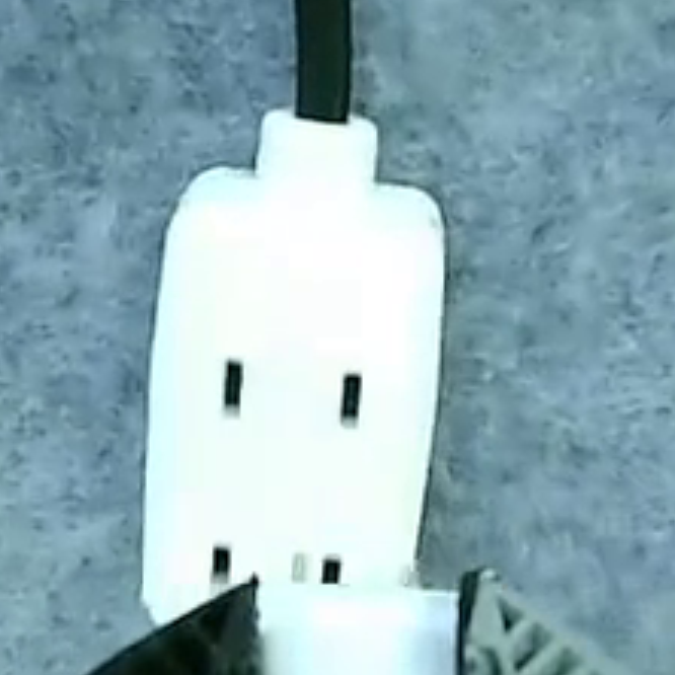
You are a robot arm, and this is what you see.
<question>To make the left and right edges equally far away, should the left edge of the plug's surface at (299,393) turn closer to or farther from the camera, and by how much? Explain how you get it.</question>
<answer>Normal (right, down, forward): [-0.04, 0.11, -0.99]
Result: Turn it 4 degrees closer to the camera</answer>
